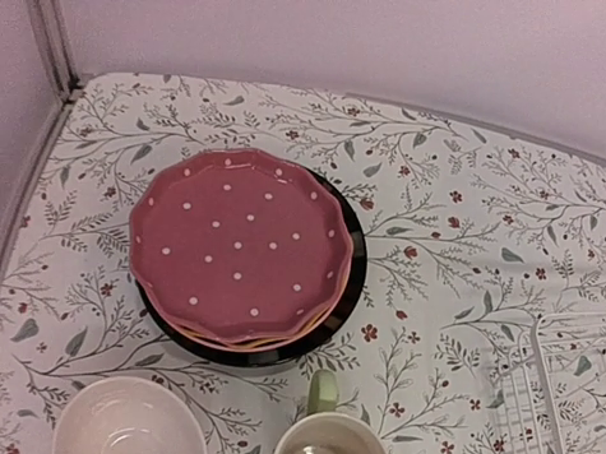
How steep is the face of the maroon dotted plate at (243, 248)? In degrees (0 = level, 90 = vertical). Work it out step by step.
Normal (right, down, forward): [0.23, -0.54, -0.81]
Up: [0.11, -0.51, -0.85]
Result: 7°
